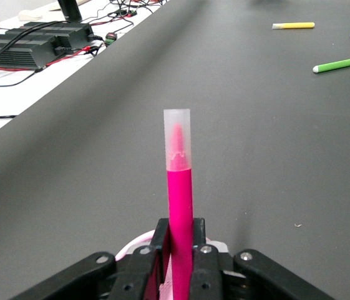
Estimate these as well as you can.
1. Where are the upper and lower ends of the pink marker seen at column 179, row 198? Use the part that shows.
column 176, row 109 and column 184, row 299
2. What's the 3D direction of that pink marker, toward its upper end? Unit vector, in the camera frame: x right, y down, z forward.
[-0.04, -1.00, 0.00]
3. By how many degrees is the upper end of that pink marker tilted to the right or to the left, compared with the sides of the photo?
Left by 2°
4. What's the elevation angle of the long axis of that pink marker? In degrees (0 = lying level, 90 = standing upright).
48°
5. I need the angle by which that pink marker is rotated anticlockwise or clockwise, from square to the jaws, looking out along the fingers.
Anticlockwise by 1°
